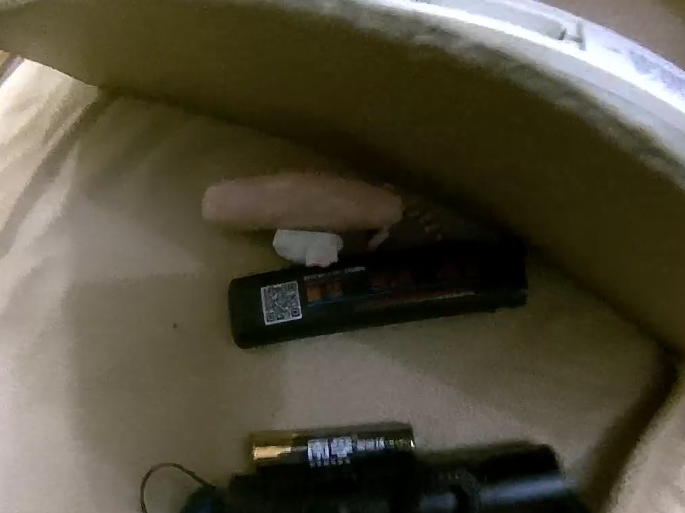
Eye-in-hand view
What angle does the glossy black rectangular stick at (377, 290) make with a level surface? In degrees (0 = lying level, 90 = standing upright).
0°

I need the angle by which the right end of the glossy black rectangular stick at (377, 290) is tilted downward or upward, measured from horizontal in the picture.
up by 10°

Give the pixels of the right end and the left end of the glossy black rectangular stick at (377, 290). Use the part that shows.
(527, 267) and (228, 322)

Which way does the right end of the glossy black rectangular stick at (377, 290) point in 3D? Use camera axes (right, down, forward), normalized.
(0.98, -0.19, -0.02)

